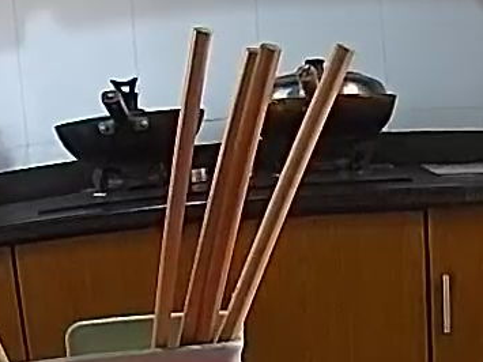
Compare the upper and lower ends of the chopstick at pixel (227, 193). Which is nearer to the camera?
upper
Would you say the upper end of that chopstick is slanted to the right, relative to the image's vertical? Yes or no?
yes
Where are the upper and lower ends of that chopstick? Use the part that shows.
(266, 44) and (191, 344)
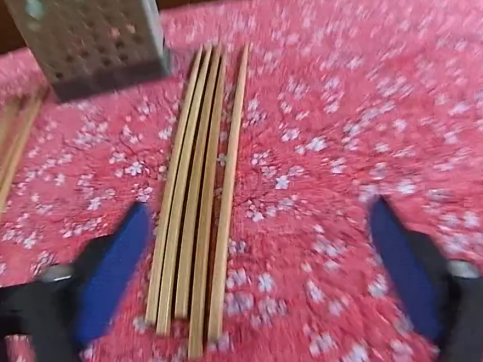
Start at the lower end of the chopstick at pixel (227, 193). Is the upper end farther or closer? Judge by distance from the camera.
farther
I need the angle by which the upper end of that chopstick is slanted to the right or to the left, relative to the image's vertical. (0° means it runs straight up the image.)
6° right
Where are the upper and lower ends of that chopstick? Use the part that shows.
(246, 43) and (212, 342)
